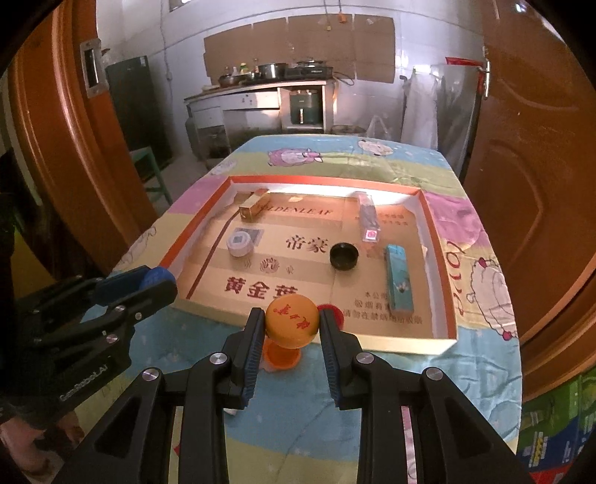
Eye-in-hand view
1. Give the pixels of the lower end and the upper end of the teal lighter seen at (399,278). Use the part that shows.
(402,314) and (394,243)
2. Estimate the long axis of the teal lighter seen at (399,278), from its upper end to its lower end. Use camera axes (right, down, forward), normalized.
x=-0.17, y=0.71, z=-0.68
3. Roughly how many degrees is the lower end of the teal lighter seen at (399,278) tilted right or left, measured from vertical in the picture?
6 deg right.
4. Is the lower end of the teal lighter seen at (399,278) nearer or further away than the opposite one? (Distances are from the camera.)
Nearer.
